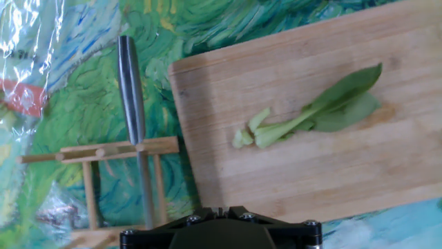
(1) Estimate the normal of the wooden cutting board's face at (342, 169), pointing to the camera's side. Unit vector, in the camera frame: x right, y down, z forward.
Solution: (-0.12, -0.01, -0.99)
